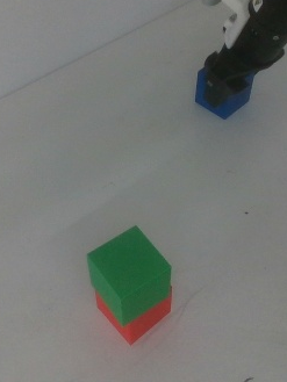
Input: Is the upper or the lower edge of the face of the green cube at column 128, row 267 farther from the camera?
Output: Upper.
